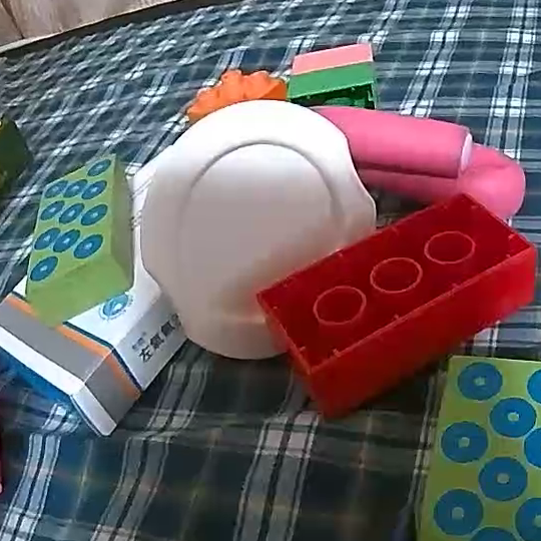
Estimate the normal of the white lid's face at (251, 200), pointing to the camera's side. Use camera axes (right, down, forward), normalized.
[0.19, 0.11, -0.98]
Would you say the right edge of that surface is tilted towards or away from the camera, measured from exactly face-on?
away from the camera
